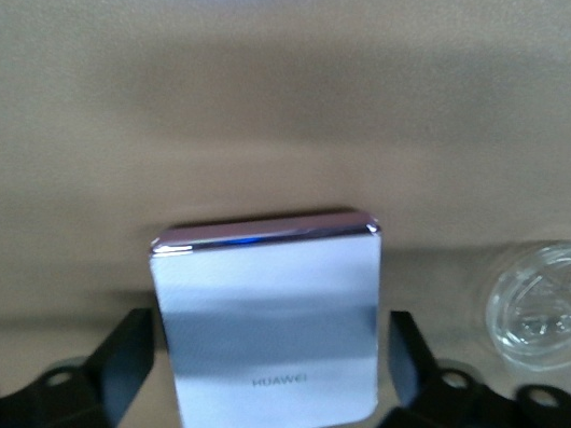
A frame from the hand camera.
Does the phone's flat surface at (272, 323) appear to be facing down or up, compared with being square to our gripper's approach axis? Down
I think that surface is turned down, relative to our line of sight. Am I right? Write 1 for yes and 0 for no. 1
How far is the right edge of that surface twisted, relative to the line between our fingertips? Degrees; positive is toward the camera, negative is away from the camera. -6
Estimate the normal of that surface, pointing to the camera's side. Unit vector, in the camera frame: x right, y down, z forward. x=0.07, y=0.40, z=-0.91
